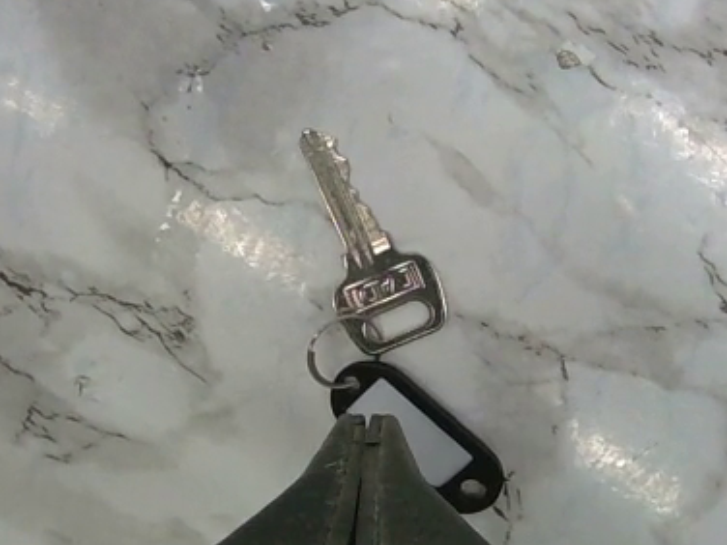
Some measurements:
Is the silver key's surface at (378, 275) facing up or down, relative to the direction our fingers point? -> up
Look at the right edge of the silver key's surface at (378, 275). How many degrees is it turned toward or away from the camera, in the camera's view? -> 8° toward
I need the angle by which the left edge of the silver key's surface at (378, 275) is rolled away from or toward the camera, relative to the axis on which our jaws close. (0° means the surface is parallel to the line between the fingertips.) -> 6° away
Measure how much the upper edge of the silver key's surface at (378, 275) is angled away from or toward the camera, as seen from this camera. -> 11° toward
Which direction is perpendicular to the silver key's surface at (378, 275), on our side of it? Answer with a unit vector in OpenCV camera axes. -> x=-0.15, y=0.19, z=-0.97
